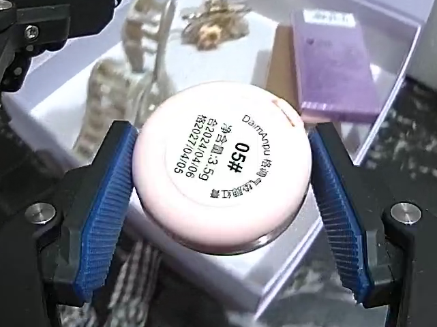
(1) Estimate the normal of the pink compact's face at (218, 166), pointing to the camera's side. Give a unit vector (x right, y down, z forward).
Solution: x=-0.07, y=-0.36, z=-0.93
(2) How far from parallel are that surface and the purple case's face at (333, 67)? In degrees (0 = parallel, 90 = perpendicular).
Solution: 12°
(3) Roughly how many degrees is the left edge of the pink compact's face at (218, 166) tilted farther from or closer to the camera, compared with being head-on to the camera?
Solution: Farther by 4°
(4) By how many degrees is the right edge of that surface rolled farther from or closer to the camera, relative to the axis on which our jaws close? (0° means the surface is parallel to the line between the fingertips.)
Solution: Closer by 3°
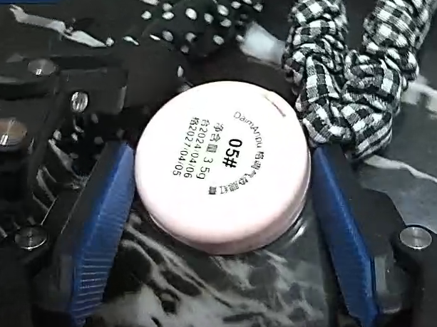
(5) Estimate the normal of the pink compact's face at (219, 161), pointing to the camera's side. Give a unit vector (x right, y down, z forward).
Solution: x=-0.21, y=-0.37, z=-0.91
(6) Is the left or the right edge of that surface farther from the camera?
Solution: Left
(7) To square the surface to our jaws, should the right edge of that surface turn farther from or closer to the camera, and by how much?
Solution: Turn it farther from the camera by 12°
